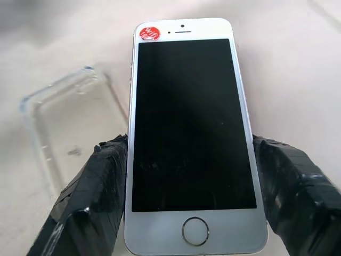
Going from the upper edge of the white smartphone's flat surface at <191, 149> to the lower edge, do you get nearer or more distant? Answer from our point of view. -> nearer
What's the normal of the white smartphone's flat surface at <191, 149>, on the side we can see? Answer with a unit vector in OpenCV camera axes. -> [-0.06, -0.40, -0.91]
